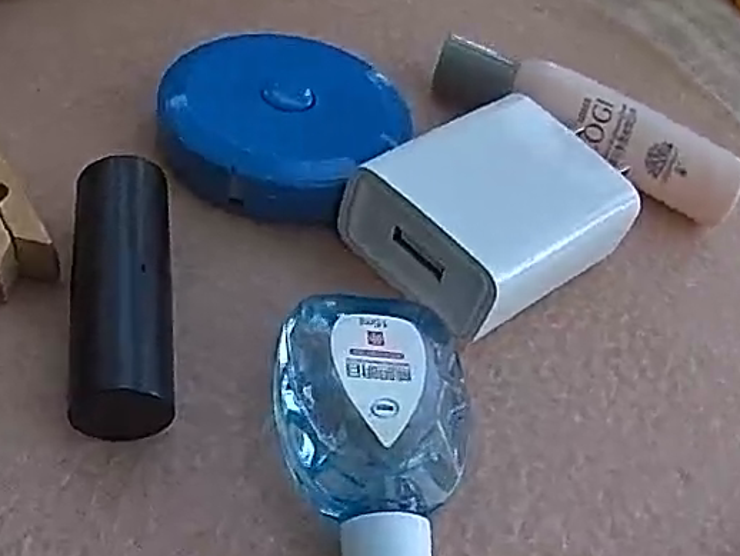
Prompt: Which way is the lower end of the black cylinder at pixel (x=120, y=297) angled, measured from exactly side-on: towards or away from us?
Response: towards

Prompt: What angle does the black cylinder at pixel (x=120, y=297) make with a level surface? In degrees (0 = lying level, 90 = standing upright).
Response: 2°

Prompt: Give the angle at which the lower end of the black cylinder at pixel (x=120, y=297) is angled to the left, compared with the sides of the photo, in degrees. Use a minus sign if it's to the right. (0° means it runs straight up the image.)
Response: 1

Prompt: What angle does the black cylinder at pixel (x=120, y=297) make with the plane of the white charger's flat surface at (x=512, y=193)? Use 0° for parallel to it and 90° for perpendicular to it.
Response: 0°

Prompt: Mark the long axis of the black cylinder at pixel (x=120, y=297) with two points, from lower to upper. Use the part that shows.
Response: (x=117, y=440) and (x=124, y=154)

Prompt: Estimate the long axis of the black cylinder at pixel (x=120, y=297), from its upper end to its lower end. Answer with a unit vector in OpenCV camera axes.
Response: (0.09, 0.80, -0.59)

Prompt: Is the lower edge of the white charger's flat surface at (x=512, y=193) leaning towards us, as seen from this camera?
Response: yes

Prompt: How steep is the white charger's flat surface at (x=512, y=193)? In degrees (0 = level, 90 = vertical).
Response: 2°

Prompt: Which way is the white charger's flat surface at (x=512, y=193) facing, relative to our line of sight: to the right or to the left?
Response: right

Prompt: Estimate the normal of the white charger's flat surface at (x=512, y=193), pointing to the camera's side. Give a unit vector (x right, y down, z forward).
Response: (0.23, -0.59, -0.78)

